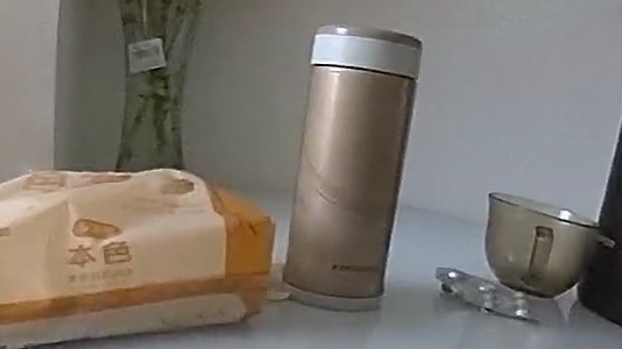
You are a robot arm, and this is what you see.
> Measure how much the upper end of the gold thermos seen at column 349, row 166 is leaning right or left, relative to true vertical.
left by 3 degrees
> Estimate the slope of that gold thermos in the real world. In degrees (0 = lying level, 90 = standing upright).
87 degrees
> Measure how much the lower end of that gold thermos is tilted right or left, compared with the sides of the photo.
left by 5 degrees
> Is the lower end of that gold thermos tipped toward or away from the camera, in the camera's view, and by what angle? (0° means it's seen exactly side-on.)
away from the camera by 4 degrees
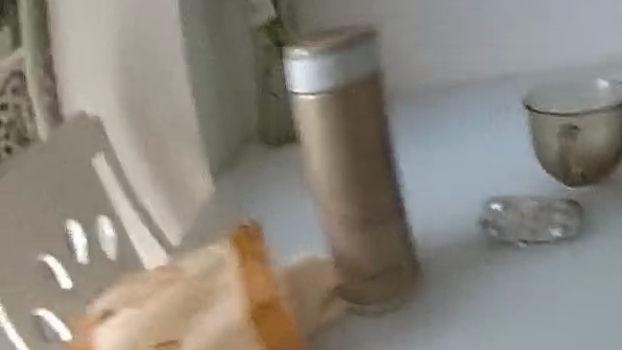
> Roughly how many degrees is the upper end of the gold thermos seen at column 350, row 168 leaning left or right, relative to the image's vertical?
left by 13 degrees
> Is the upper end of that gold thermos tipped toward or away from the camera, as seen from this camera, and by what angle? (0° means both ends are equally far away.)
toward the camera by 18 degrees
